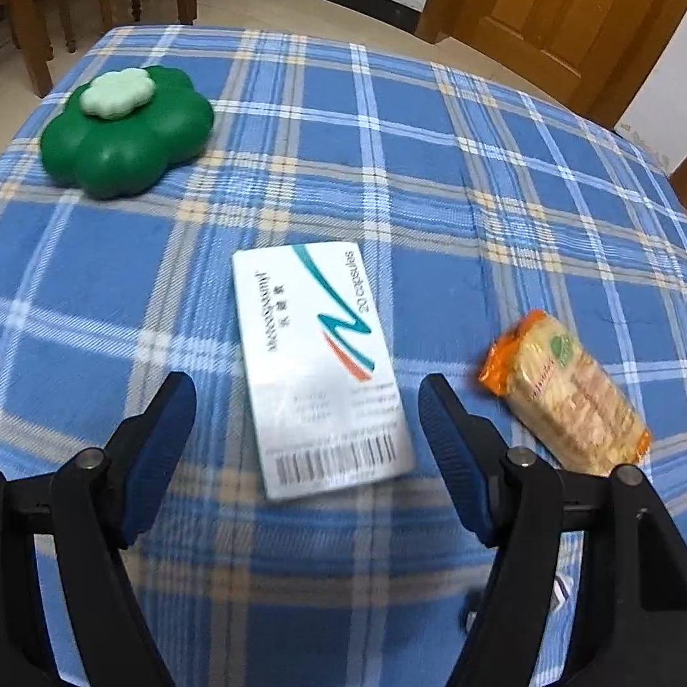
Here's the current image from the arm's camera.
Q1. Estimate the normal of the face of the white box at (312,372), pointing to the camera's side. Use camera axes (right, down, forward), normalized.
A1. [0.17, -0.36, -0.92]

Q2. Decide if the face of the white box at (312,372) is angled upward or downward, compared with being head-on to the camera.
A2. up

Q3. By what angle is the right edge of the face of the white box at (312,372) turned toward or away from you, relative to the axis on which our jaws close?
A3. away by 5 deg

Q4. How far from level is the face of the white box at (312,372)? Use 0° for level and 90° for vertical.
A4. 2 deg

